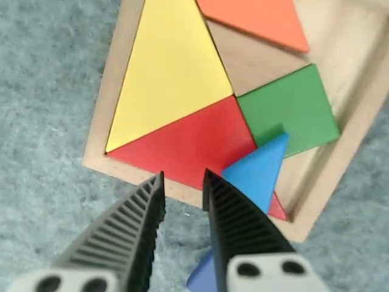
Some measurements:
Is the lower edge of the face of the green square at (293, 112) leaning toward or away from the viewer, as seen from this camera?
Away.

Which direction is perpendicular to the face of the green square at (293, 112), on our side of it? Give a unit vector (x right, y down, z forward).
(-0.09, 0.26, -0.96)

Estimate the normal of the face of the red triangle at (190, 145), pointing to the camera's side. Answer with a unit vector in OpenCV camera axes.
(-0.09, 0.27, -0.96)

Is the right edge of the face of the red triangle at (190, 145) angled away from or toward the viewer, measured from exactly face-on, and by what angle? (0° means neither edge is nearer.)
Toward by 6 degrees.

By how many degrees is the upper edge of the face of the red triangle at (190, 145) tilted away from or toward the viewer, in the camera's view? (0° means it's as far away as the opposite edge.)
Toward by 16 degrees.

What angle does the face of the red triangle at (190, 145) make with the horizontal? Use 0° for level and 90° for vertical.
1 degree.

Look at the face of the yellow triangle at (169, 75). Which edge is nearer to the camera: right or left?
Right.

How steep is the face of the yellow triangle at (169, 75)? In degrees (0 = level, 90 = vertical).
1 degree.

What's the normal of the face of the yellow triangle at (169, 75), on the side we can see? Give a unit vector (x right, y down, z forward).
(-0.10, 0.26, -0.96)

